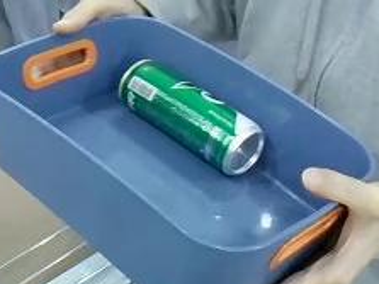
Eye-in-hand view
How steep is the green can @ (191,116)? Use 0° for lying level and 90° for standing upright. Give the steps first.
Ends: right (255,163); left (125,72)
Axis, left to right (right, down, forward): x=0.71, y=0.53, z=-0.47
Up: x=0.11, y=-0.75, z=-0.66
Result: 1°.
